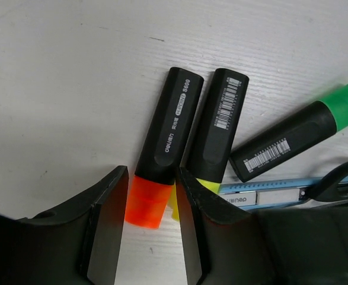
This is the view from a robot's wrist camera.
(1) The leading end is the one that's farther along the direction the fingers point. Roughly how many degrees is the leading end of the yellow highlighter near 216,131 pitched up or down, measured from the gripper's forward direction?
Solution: up by 42°
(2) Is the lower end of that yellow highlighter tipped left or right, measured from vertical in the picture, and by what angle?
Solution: left by 14°
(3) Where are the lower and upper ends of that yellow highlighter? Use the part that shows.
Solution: 201,189 and 231,70
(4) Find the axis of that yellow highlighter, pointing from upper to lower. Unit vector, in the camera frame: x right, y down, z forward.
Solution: x=-0.24, y=0.97, z=0.02
